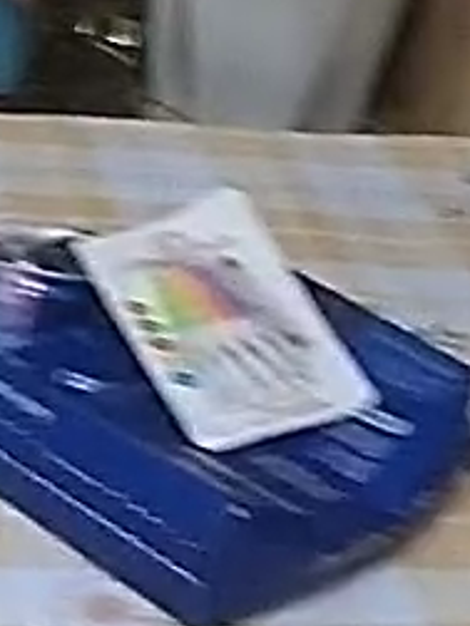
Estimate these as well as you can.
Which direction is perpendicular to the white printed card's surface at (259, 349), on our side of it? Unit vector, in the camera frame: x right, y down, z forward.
(0.19, -0.65, -0.73)

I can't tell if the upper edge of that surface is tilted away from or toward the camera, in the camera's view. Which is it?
away from the camera

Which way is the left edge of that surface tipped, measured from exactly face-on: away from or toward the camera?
toward the camera

